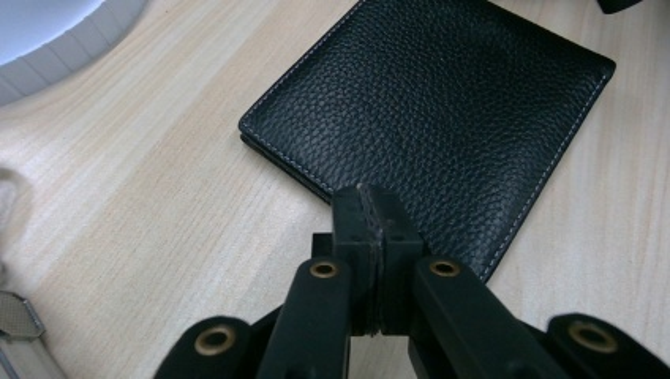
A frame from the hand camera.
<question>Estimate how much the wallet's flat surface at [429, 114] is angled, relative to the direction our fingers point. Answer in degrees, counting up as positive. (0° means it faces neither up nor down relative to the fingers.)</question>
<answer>39</answer>
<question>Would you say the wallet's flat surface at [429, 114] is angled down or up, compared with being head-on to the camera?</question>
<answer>Up</answer>
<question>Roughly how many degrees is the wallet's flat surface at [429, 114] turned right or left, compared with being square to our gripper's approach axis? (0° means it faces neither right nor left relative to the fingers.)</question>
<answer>1° left</answer>
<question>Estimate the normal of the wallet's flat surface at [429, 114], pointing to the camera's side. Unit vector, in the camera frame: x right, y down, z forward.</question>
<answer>[-0.01, -0.37, -0.93]</answer>
